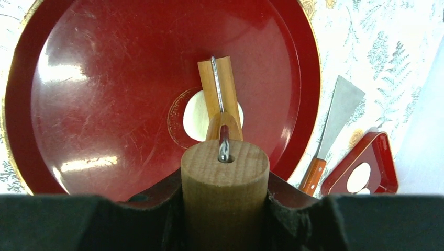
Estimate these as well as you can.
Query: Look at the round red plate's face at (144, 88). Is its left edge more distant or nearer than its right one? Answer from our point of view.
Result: nearer
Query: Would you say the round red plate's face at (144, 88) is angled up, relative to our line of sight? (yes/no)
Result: no
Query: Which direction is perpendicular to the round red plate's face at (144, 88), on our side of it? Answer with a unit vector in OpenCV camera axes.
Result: [0.45, 0.32, -0.83]
